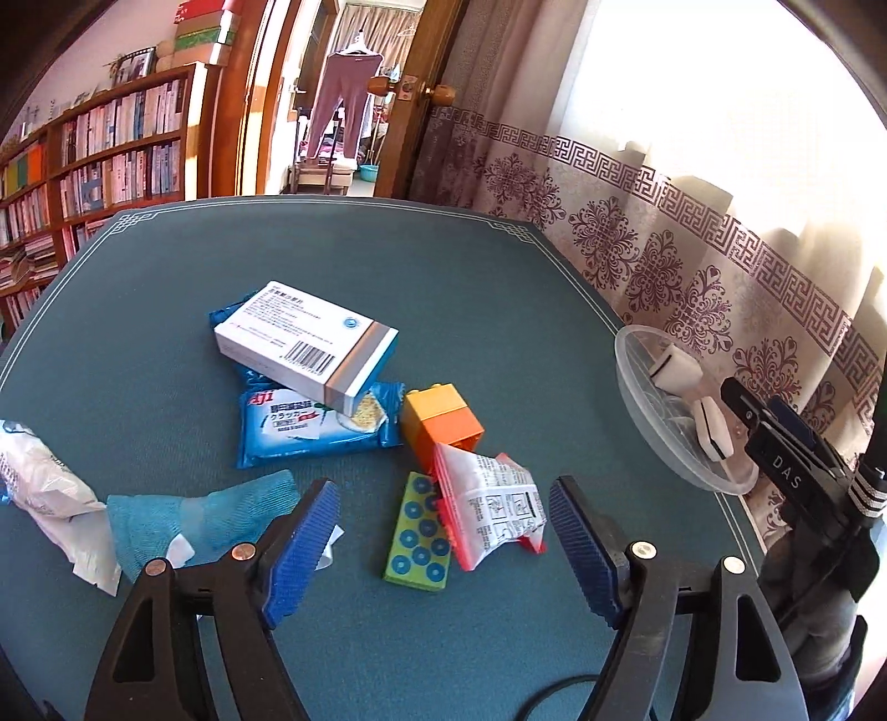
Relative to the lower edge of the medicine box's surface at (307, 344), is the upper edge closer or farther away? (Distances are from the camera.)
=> Farther away.
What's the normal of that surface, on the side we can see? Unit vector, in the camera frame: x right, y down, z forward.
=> (0.29, -0.68, -0.68)
